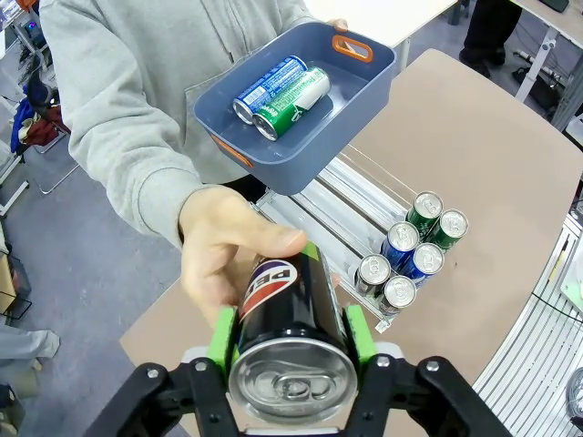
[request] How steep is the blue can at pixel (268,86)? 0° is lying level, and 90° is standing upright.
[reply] 1 degree
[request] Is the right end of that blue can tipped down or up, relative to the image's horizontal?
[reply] up
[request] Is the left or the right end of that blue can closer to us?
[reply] the left end
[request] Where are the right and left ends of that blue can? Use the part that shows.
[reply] (301,60) and (236,113)
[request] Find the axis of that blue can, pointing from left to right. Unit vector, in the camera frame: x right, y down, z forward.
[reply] x=0.68, y=-0.71, z=0.21
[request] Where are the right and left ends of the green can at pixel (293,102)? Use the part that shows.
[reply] (326,74) and (260,132)
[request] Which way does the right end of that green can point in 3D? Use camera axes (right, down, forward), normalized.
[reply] x=0.67, y=-0.71, z=0.20
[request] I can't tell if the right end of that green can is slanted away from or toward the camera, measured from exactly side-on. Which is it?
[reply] away from the camera
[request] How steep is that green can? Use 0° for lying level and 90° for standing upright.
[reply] 1 degree
